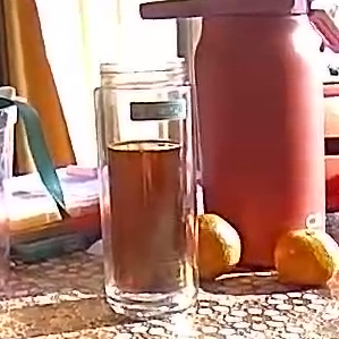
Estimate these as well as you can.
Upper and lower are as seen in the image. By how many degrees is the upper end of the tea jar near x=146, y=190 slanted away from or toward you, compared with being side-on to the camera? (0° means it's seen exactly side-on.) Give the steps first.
Ends: upper x=145, y=65; lower x=146, y=317
Axis, lower to upper (right, down, forward): x=0.01, y=-0.97, z=-0.24
Result: Toward by 16°
